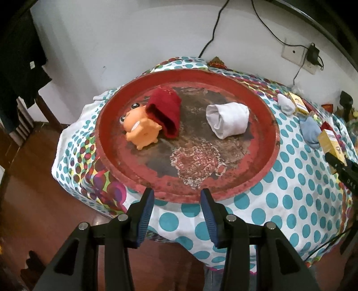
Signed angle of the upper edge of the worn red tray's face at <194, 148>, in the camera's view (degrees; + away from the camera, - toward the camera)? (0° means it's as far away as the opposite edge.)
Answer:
35
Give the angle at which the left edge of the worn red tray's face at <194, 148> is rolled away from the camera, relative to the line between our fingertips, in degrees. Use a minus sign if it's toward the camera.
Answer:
2
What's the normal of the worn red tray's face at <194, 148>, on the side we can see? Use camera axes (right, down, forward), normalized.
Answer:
x=-0.01, y=-0.59, z=-0.80
